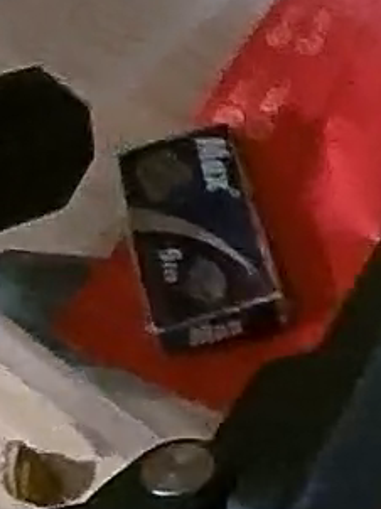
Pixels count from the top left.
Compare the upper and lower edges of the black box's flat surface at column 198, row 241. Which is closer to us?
lower
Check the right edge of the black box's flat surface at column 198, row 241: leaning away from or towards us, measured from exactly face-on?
towards
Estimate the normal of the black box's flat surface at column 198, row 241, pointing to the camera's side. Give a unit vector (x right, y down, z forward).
x=-0.25, y=-0.55, z=-0.79
